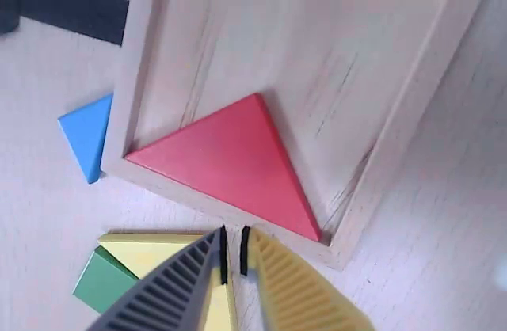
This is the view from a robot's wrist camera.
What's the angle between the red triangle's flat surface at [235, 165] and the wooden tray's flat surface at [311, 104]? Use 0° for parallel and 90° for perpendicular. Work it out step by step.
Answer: Normal (right, down, forward): x=-0.22, y=0.26, z=-0.94
Other normal: x=-0.19, y=0.22, z=-0.96
Result: 3 degrees.
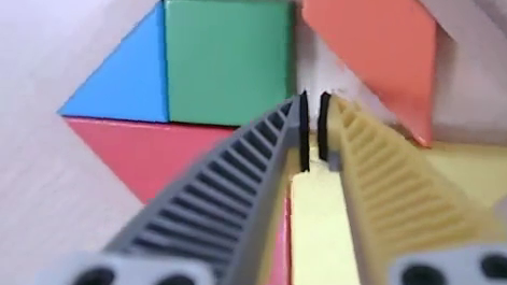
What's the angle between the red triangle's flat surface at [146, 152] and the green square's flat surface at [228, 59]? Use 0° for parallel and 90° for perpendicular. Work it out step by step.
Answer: Normal (right, down, forward): x=-0.29, y=0.39, z=-0.87
Other normal: x=-0.28, y=0.34, z=-0.90
Result: 3 degrees.
